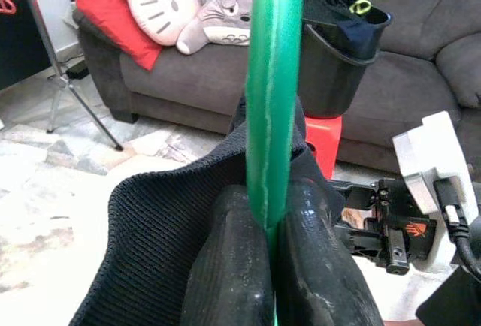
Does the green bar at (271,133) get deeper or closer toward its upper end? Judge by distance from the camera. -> Closer
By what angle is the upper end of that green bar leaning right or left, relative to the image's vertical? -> Right by 2°
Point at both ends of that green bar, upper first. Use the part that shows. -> (275,0) and (267,253)
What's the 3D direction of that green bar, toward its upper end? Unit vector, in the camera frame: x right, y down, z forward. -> (0.00, -0.97, -0.25)
